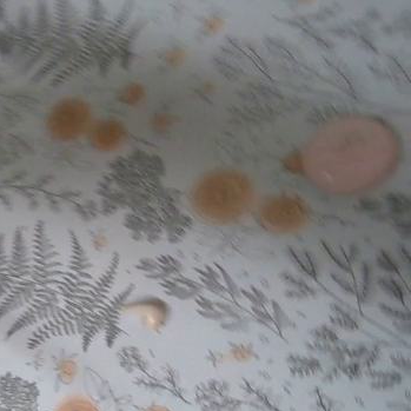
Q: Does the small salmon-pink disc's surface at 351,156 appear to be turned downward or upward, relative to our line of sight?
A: Up
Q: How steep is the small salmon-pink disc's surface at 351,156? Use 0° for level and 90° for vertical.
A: 0 degrees
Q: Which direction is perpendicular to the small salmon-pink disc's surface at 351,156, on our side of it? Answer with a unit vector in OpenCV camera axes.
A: [-0.09, -0.36, -0.93]
